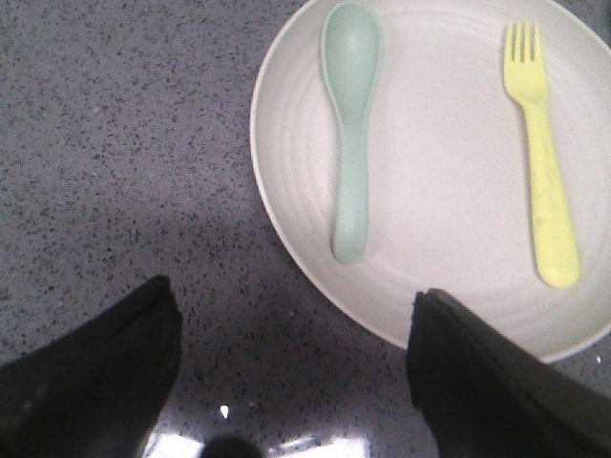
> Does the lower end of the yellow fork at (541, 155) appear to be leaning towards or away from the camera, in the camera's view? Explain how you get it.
Ends: lower (564, 287); upper (519, 21)
Axis, upper to lower (right, down, forward): x=-0.02, y=0.96, z=-0.30
Result: Towards
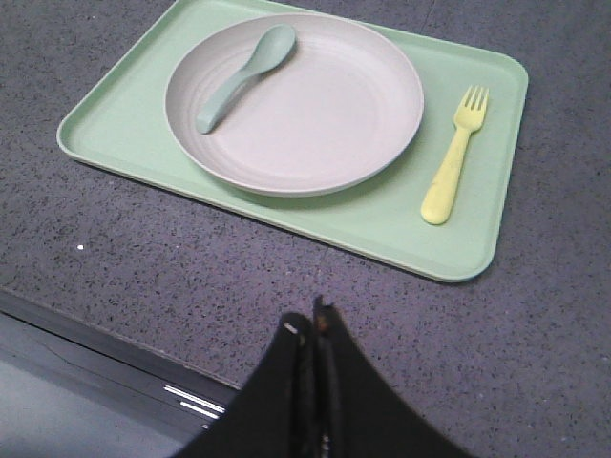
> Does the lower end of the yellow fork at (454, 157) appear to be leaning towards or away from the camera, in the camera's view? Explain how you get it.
Ends: lower (429, 223); upper (481, 87)
Axis, upper to lower (right, down, forward): x=-0.42, y=0.76, z=-0.50
Result: Towards
